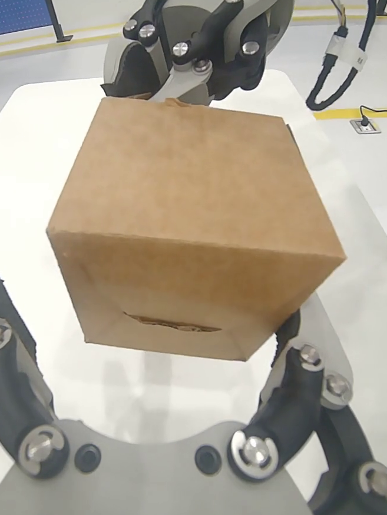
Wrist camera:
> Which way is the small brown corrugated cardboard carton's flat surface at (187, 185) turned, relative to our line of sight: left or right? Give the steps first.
Normal (right, down, forward): x=0.16, y=-0.60, z=-0.78
Result: Right
